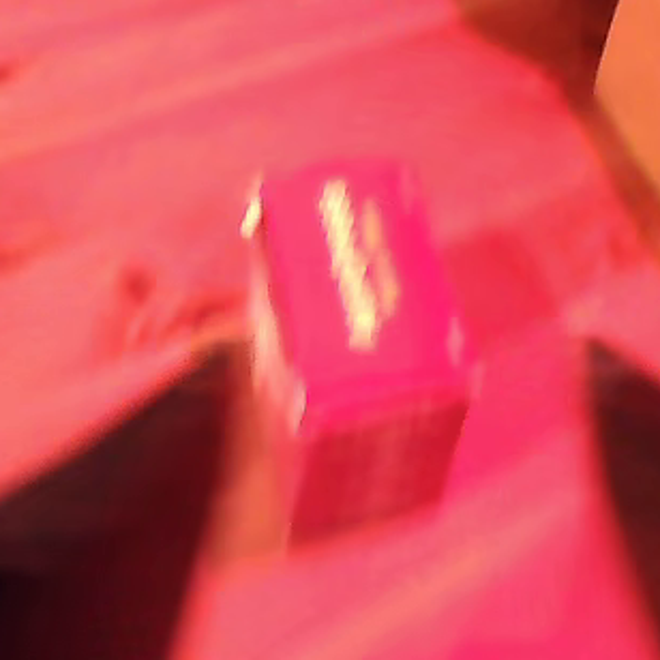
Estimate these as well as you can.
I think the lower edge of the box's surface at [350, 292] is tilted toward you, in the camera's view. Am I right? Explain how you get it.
Normal (right, down, forward): x=0.08, y=-0.53, z=-0.85
Result: Yes
